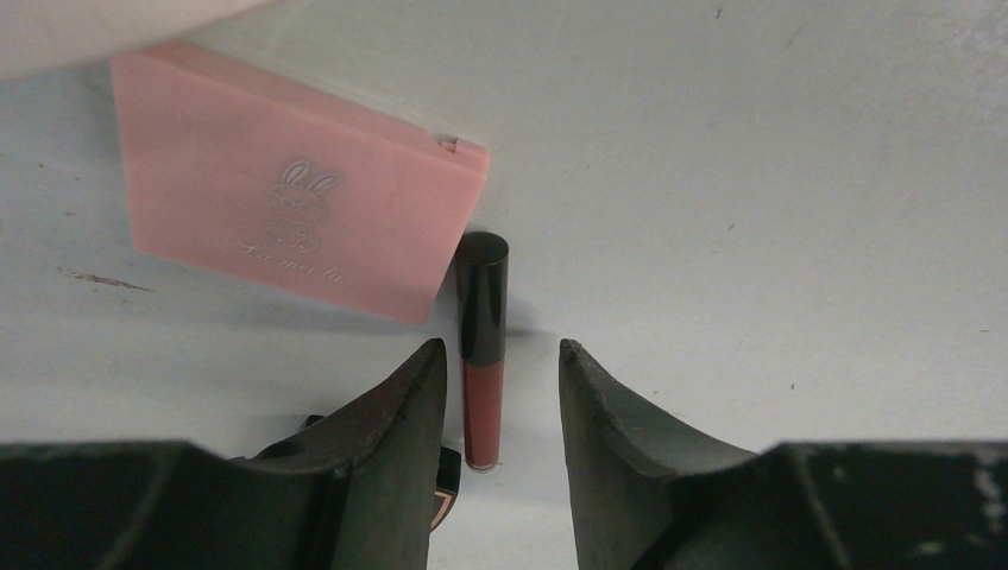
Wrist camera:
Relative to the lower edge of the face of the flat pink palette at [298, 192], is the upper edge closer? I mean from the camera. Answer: Yep
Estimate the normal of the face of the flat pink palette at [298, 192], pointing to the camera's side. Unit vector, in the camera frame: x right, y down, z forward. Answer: [0.02, 0.66, -0.75]
